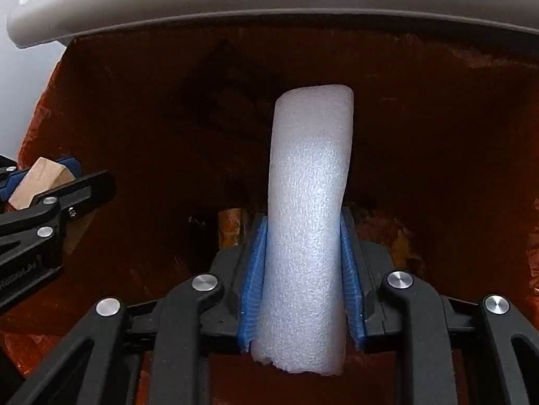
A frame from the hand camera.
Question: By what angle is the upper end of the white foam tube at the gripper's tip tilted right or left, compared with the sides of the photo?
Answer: 3 deg right

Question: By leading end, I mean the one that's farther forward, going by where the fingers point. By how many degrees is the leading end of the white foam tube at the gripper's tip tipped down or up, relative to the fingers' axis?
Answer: 42 deg up

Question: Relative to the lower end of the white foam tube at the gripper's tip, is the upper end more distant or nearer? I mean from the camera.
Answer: More distant

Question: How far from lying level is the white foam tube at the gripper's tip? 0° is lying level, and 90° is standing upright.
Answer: 12 deg

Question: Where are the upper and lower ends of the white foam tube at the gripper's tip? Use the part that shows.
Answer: 312,83 and 295,374

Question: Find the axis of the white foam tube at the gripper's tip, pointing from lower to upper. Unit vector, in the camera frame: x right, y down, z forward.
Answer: [0.10, -0.92, 0.38]

